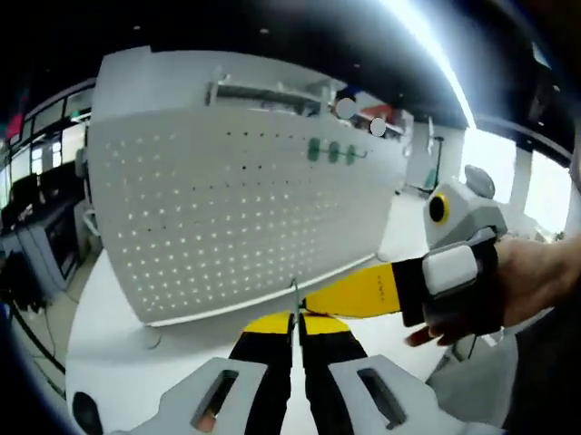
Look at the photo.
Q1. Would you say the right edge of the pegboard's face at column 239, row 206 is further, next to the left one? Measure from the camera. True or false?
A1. True

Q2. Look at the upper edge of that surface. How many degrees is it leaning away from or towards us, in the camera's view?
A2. 18° towards

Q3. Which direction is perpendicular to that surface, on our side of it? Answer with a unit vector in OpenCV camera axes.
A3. x=0.52, y=0.34, z=-0.78

